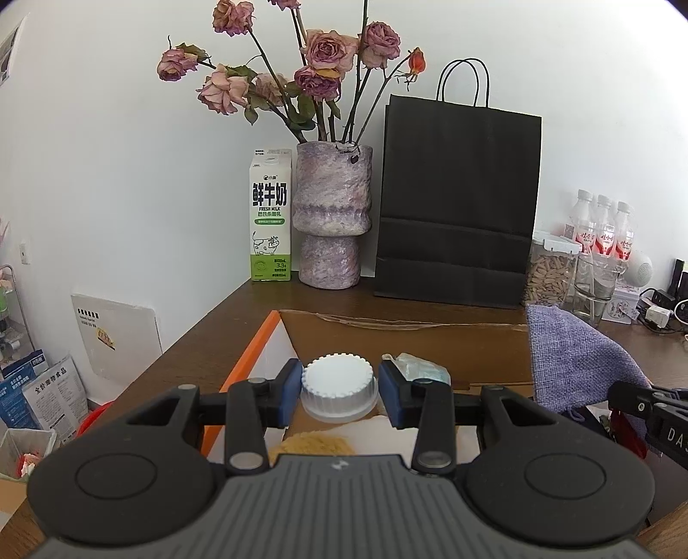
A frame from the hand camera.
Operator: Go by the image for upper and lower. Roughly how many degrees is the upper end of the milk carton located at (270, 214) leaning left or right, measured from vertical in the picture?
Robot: right by 1°
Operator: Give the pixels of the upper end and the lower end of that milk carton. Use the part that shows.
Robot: (271, 149) and (270, 280)
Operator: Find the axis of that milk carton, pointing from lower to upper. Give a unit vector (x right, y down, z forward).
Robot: [0.05, -0.95, -0.30]
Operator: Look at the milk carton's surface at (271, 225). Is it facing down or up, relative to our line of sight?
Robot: down
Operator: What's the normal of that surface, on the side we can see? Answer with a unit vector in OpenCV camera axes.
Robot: [0.11, 0.31, -0.95]
